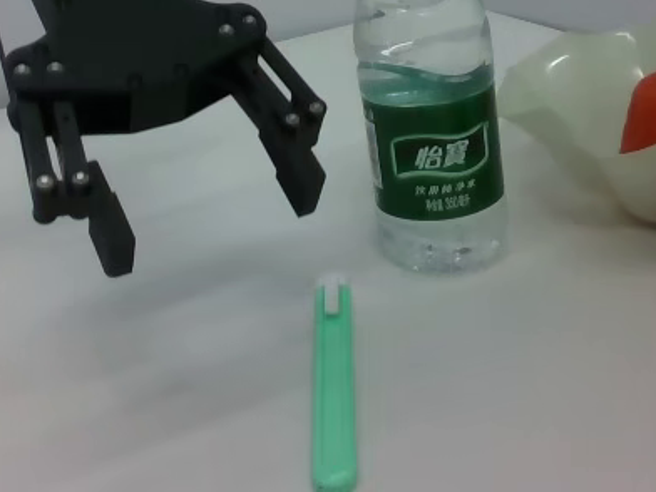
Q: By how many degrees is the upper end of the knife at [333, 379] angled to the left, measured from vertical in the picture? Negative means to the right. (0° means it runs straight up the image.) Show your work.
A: Ends: upper [331, 275]; lower [336, 491]
Result: 1
